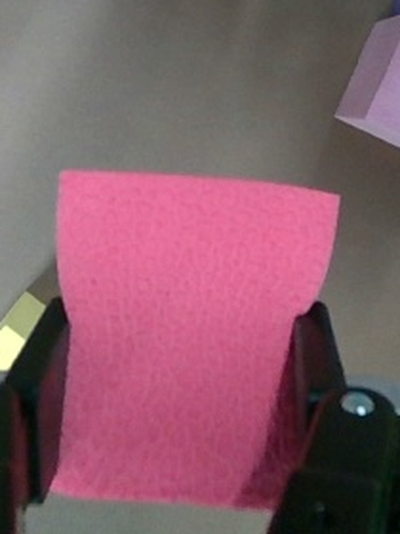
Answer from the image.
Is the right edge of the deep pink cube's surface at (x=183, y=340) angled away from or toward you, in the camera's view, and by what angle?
2 degrees toward.
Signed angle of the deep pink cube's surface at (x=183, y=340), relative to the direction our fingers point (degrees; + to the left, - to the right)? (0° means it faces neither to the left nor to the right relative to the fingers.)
-3
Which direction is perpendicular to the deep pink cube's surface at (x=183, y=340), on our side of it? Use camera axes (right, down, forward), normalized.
x=-0.01, y=-0.08, z=-1.00
